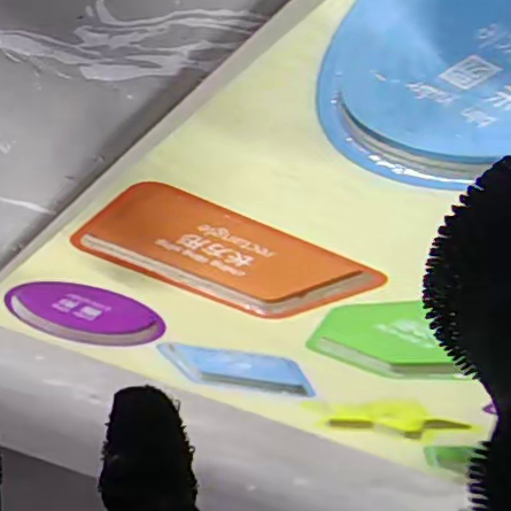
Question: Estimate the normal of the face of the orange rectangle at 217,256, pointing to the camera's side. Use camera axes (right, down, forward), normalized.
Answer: [-0.07, 0.88, -0.47]

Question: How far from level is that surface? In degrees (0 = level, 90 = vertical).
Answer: 0 degrees.

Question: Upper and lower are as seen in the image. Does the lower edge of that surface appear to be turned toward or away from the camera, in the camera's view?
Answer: Away.

